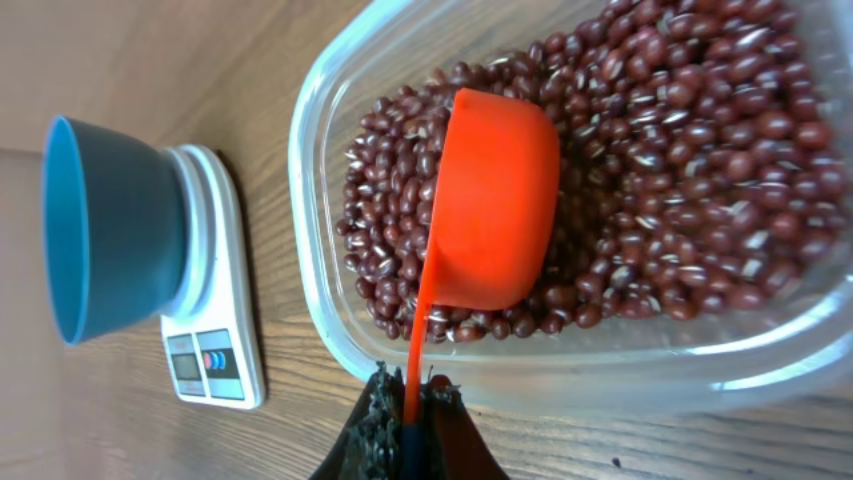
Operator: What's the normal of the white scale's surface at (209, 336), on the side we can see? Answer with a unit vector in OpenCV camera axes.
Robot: [-0.63, 0.11, -0.77]
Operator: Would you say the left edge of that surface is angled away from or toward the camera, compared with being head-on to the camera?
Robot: Away.
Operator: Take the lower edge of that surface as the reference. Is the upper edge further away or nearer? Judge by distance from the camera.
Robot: Nearer.
